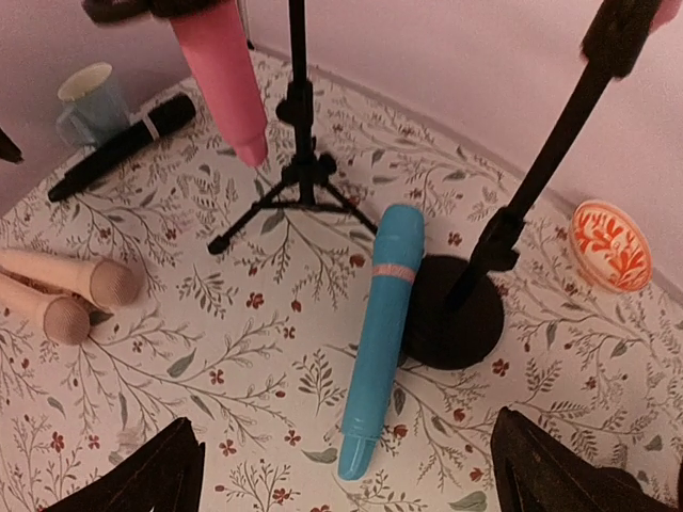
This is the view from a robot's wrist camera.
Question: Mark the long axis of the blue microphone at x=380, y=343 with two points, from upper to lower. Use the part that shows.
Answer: x=405, y=205 and x=350, y=480

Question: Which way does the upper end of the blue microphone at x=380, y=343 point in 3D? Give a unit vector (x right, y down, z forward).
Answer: x=0.22, y=-0.91, z=0.35

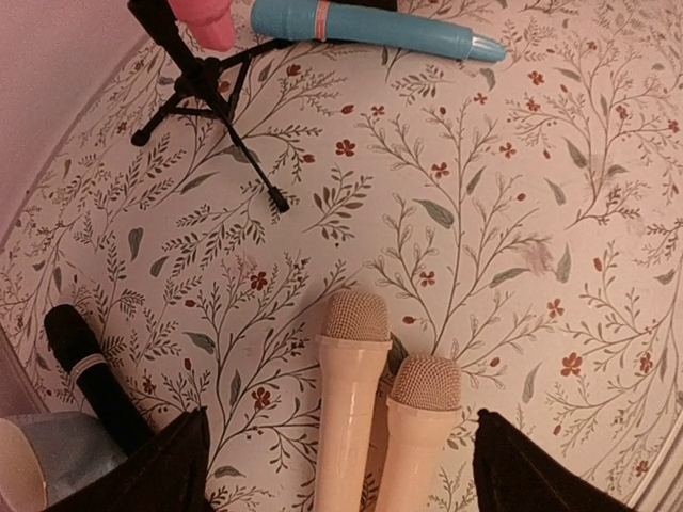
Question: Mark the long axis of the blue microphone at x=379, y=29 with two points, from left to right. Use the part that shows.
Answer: x=250, y=23 and x=505, y=52

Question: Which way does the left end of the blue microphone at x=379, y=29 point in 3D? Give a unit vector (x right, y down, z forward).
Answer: x=-0.99, y=-0.11, z=0.01

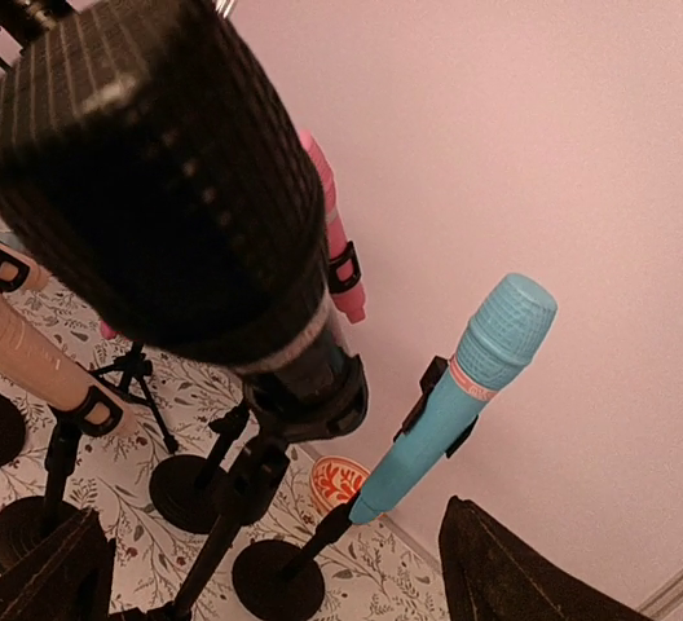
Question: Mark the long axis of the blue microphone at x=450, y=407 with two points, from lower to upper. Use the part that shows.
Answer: x=352, y=521 and x=537, y=283

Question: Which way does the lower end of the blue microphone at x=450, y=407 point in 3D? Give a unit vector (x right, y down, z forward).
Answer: x=-0.38, y=0.78, z=0.50

